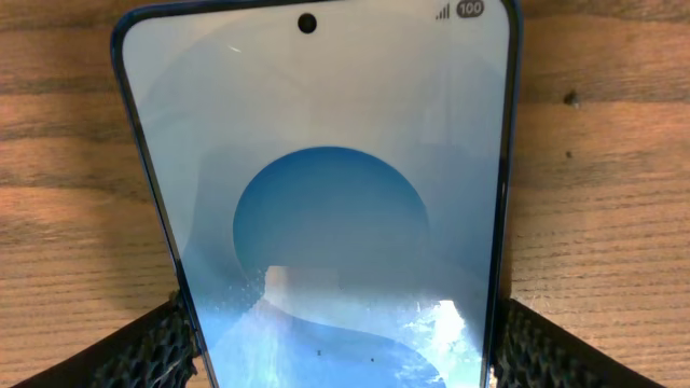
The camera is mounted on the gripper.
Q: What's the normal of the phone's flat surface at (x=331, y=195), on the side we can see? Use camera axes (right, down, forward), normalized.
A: x=-0.03, y=0.35, z=-0.94
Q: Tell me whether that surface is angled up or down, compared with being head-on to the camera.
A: Down
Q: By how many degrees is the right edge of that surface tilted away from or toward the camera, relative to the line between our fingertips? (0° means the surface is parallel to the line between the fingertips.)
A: Toward the camera by 1°
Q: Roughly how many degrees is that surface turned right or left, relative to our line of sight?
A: Left by 4°
